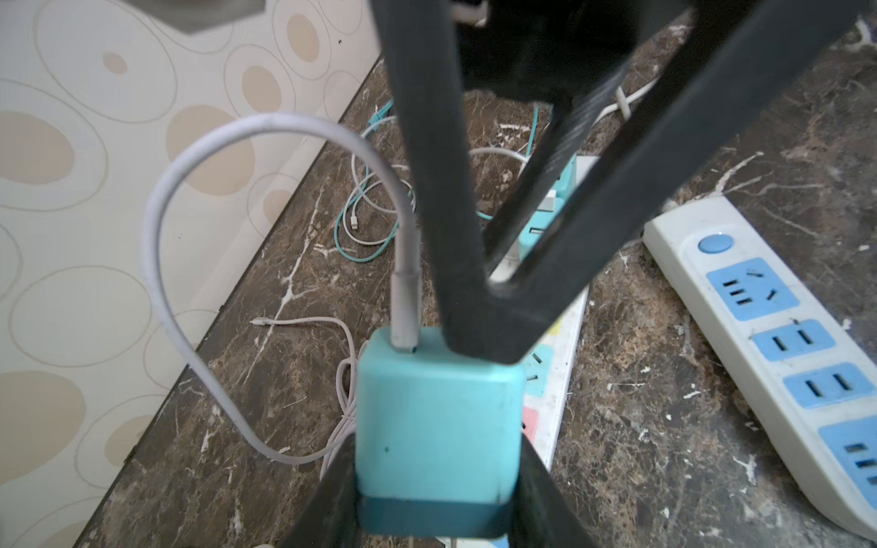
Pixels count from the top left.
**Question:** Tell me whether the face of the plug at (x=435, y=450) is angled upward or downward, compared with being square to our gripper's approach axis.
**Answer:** upward

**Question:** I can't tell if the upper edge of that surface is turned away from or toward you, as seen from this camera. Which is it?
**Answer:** toward me

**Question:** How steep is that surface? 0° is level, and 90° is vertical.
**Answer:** 42 degrees

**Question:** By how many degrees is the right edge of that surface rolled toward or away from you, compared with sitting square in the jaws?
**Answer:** 2 degrees toward me

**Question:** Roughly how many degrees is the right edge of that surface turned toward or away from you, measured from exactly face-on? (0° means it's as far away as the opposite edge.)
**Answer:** 2 degrees toward me

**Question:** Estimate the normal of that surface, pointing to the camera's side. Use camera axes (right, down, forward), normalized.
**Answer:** [-0.02, 0.16, -0.99]

